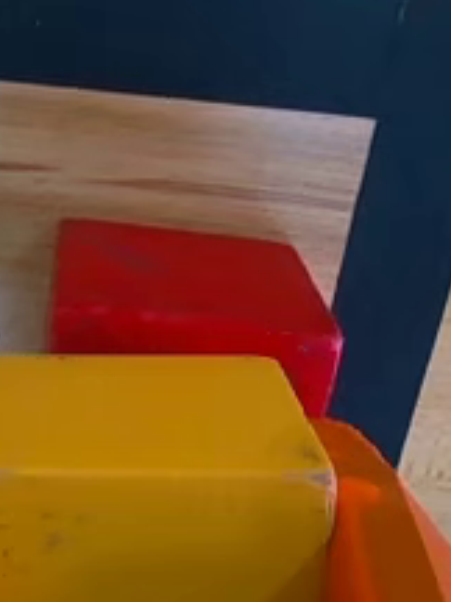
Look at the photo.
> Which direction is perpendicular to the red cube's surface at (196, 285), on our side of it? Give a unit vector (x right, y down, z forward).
[0.15, -0.92, -0.36]
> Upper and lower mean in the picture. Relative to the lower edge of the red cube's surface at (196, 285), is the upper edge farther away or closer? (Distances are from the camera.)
farther away
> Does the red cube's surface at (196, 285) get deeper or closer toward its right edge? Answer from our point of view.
deeper
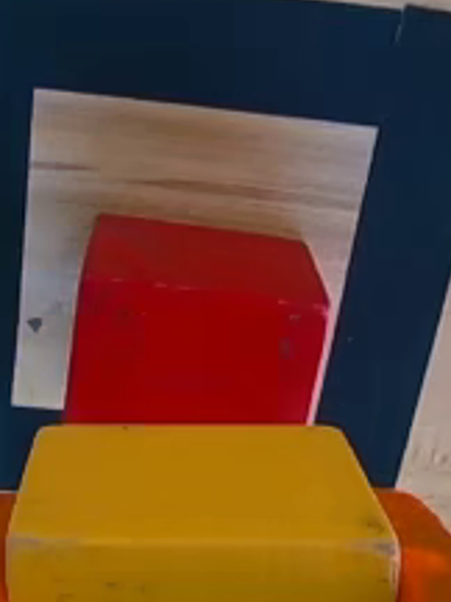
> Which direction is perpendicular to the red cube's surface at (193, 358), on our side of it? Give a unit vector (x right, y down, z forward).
[0.08, 0.29, -0.95]
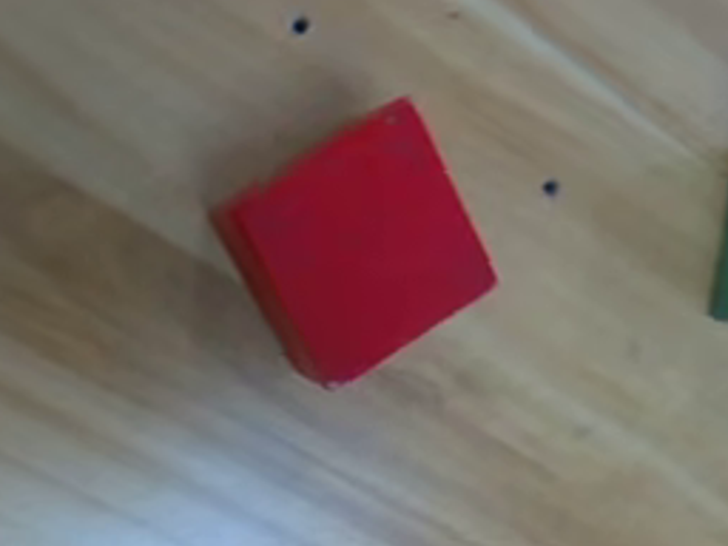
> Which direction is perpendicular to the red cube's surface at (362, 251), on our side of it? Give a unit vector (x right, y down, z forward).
[0.23, 0.02, -0.97]
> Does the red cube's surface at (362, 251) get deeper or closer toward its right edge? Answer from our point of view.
deeper
